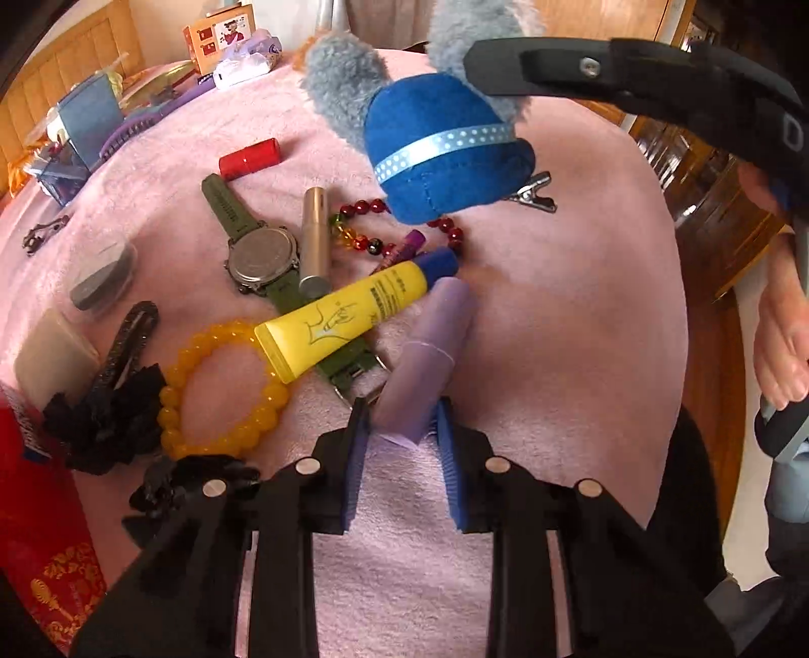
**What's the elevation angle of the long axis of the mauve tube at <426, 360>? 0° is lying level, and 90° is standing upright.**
6°.

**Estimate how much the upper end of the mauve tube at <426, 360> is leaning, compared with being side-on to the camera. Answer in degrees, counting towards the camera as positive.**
-29

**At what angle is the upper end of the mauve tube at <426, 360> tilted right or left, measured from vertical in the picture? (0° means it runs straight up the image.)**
Right by 24°.

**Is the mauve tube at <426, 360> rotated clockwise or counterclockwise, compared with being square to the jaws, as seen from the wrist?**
Clockwise.

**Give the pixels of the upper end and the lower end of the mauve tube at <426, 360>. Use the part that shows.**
<461, 280> and <389, 440>

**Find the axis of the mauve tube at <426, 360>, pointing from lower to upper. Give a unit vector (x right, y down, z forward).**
x=0.40, y=-0.77, z=0.50

